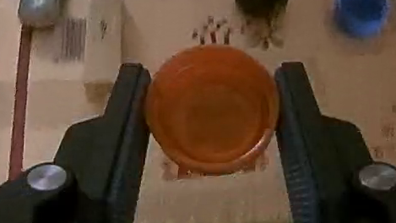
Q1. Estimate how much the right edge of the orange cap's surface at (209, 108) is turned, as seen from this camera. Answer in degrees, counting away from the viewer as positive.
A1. 5

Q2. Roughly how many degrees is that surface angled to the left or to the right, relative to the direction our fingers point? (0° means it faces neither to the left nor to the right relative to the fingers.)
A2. right by 7°

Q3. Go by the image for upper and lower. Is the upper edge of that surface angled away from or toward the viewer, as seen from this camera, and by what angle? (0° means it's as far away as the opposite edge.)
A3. away by 9°

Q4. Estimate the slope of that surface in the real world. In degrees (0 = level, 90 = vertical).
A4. 23°

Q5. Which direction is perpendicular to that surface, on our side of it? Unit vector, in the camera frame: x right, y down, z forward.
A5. (0.07, -0.15, -0.99)

